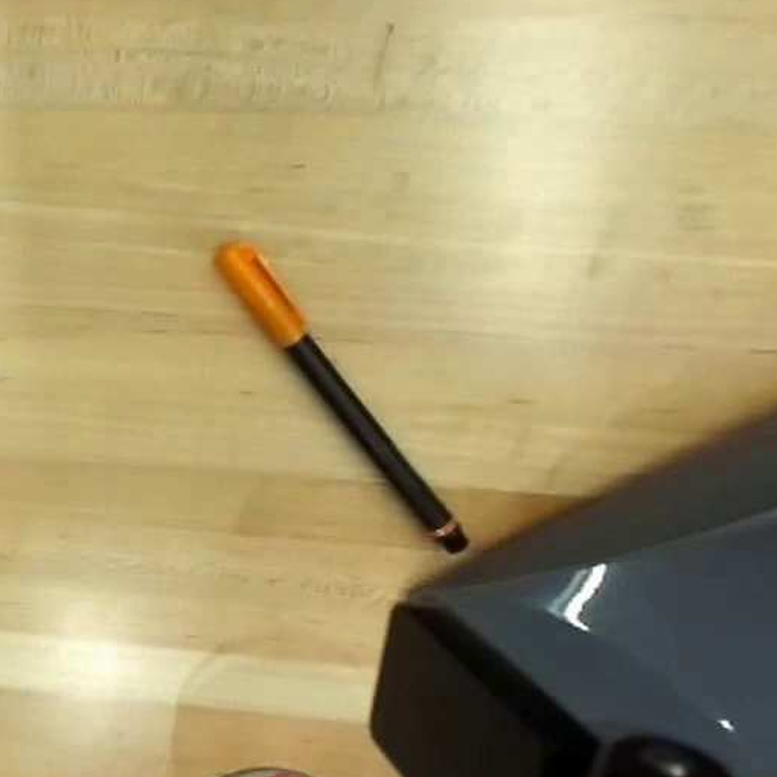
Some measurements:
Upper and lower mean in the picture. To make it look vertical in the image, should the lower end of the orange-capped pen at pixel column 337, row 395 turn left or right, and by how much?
turn it left by 38 deg
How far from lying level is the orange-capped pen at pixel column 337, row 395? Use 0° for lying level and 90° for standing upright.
1 deg
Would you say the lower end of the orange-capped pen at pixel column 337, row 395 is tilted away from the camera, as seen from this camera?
yep
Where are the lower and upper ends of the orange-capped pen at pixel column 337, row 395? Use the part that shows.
column 460, row 552 and column 221, row 246
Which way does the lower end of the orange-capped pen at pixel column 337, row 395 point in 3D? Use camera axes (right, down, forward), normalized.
(0.54, 0.76, 0.37)
